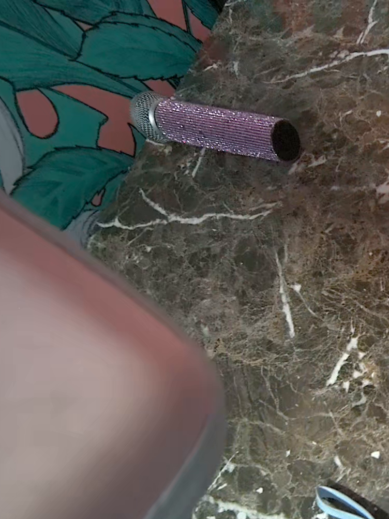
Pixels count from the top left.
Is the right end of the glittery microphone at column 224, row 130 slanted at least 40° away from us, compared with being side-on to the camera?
No
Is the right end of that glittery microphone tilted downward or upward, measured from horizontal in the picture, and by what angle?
12° down
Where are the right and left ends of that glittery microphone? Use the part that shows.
column 299, row 146 and column 130, row 111
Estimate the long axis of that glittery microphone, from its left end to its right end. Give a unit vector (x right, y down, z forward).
[0.52, 0.22, -0.82]
